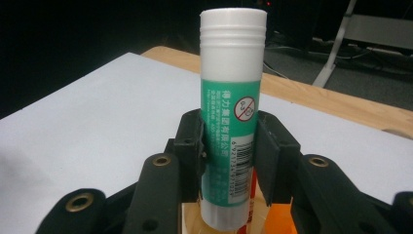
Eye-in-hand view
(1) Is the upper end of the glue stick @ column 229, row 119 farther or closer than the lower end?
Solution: Closer
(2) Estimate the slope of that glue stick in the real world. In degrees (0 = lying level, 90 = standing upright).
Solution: 63°
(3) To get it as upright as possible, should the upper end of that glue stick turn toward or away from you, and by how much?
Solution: Turn it 27° toward me
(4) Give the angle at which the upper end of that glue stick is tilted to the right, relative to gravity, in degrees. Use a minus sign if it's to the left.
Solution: 0
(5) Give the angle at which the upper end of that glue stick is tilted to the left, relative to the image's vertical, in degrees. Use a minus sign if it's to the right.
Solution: -2
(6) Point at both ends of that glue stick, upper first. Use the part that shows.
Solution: column 232, row 8 and column 226, row 231
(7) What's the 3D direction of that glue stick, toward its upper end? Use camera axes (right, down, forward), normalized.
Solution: (0.00, -0.96, -0.28)
